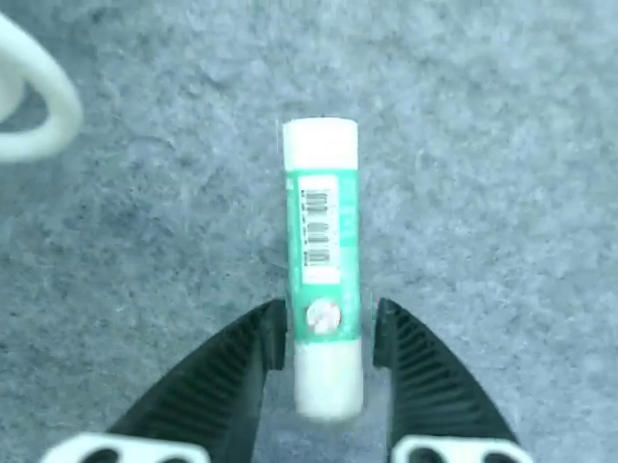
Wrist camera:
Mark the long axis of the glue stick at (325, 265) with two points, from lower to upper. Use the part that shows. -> (330, 421) and (321, 118)
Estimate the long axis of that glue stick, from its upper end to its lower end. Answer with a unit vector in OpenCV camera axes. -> [0.03, 1.00, 0.09]
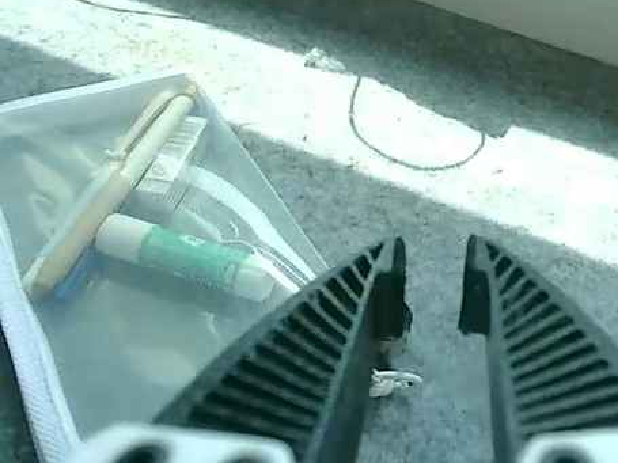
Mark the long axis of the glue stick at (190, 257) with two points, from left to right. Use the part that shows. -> (98, 230) and (275, 281)
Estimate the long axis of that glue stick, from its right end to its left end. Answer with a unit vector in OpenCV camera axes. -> [-0.94, -0.30, 0.14]
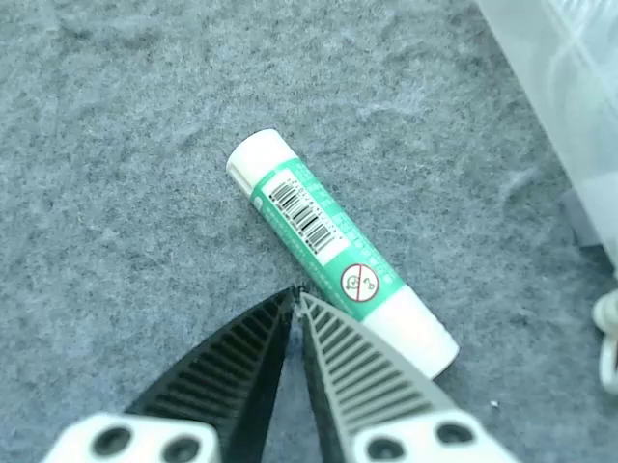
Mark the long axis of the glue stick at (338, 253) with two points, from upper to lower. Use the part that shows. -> (242, 142) and (441, 372)
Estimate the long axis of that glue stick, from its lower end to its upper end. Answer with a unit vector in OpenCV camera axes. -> [-0.63, -0.74, 0.22]
